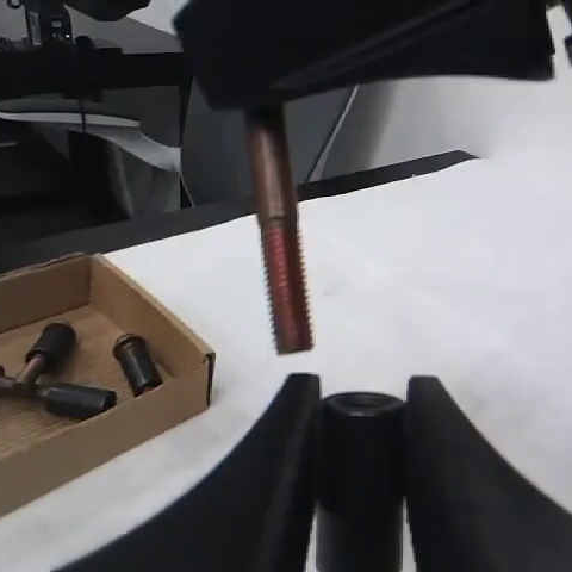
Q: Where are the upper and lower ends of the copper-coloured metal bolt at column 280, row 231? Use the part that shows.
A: column 263, row 107 and column 296, row 352
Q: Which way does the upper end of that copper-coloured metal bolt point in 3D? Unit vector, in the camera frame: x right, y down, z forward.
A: (-0.13, -0.99, 0.00)
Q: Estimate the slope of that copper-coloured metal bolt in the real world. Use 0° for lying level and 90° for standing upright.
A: 57°
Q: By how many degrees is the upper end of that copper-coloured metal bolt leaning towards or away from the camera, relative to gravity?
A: 32° away from the camera
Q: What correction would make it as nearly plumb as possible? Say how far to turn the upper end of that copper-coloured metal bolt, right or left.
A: Turn it 12° right
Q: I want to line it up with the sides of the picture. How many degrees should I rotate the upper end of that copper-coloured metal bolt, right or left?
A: Turn it 8° right
